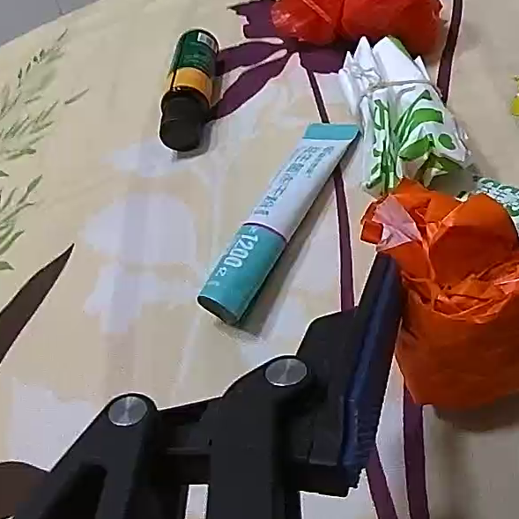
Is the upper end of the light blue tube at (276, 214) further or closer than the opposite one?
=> Further
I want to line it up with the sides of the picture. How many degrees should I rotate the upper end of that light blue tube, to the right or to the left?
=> Turn it 32 degrees to the left
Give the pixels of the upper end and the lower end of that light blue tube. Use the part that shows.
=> (342, 115) and (215, 315)
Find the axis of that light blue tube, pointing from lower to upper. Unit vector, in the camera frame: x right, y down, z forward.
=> x=0.46, y=-0.74, z=0.48
